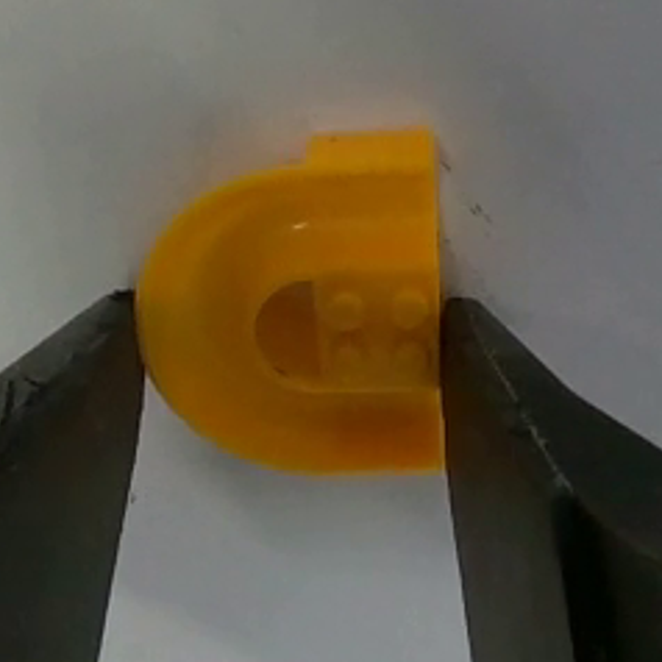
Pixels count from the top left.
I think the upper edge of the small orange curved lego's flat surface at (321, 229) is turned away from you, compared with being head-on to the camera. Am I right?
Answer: nope
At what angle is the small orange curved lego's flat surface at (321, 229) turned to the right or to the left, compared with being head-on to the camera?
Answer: 0°
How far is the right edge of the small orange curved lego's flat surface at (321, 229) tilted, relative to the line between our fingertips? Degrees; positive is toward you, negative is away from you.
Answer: -1
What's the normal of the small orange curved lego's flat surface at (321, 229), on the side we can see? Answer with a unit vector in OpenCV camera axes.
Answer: x=0.01, y=0.52, z=-0.85
